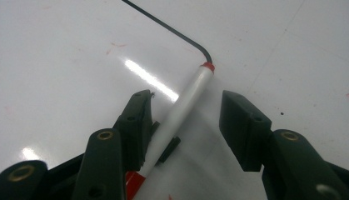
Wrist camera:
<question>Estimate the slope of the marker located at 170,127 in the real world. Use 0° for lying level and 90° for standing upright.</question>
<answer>2 deg</answer>
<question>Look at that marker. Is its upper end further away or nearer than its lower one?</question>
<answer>Further away</answer>
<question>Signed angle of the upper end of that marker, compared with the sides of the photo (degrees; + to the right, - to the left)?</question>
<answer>32</answer>
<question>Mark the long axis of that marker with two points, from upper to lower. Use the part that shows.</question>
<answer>210,62 and 126,198</answer>
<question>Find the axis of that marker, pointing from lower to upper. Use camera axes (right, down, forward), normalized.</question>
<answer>(0.50, -0.75, 0.43)</answer>
